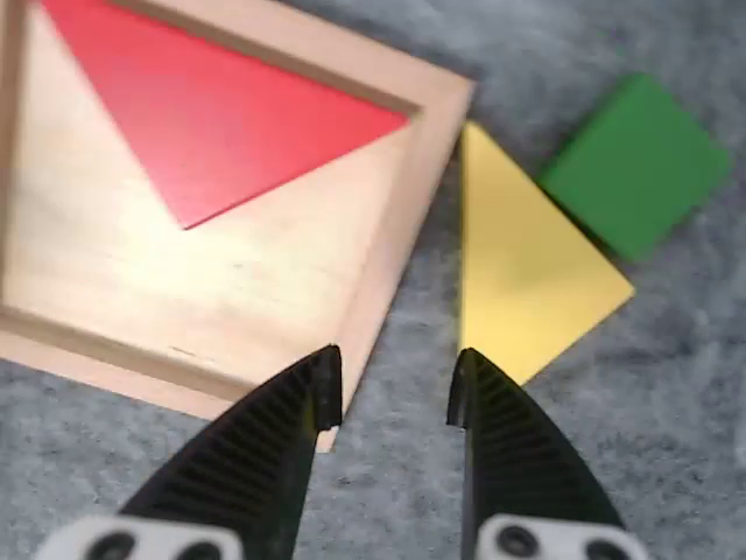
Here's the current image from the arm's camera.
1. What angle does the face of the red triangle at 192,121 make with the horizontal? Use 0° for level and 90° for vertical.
3 deg
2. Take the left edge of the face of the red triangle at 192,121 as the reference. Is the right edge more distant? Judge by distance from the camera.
No
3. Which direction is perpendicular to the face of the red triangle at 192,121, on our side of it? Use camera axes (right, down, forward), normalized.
(-0.07, 0.34, -0.94)
